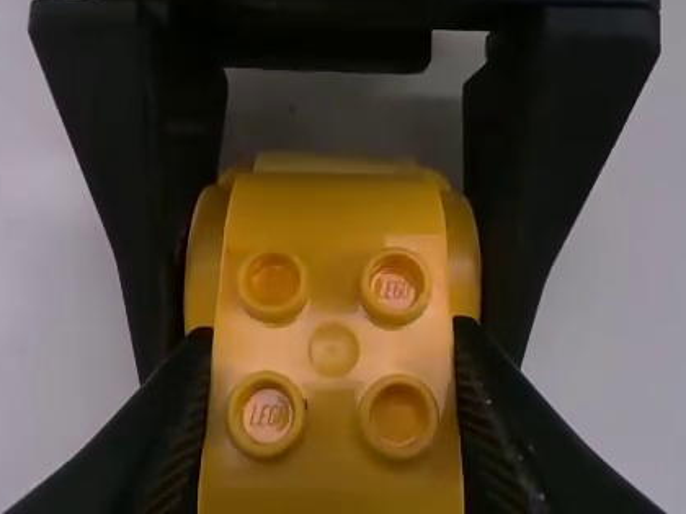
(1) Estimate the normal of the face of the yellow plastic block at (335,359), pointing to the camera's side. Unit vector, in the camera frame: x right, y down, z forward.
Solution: x=0.05, y=-0.28, z=-0.96
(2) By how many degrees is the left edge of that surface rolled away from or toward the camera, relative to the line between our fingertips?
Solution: 2° toward
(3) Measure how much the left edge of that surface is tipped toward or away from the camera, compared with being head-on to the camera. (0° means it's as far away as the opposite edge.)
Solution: 2° toward
